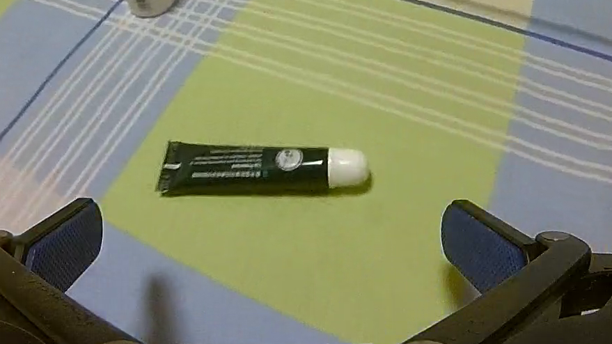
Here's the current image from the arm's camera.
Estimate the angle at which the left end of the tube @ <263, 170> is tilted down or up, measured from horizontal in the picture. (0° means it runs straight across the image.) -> Down by 1 degree.
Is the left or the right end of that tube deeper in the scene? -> The left end.
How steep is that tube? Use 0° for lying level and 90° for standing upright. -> 6 degrees.
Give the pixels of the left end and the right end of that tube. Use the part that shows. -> <156, 171> and <370, 167>
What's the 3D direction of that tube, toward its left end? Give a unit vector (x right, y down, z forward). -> [-0.98, 0.02, 0.18]
